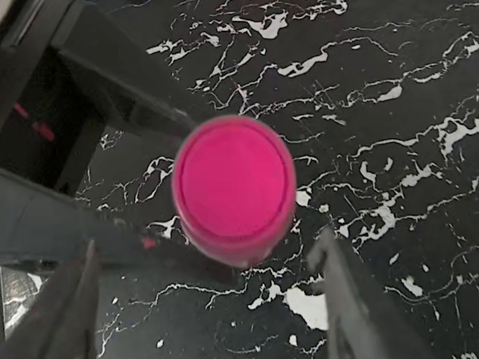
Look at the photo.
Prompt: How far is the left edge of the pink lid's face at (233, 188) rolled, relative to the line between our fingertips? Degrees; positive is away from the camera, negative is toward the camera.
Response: 7

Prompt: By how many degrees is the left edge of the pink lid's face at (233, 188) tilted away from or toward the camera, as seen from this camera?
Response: Away by 5 degrees

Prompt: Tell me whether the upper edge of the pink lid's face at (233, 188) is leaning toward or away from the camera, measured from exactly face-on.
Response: Away

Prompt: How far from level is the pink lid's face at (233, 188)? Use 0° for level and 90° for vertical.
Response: 8 degrees

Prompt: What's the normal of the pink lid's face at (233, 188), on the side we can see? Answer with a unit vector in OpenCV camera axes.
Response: x=-0.08, y=-0.20, z=-0.98

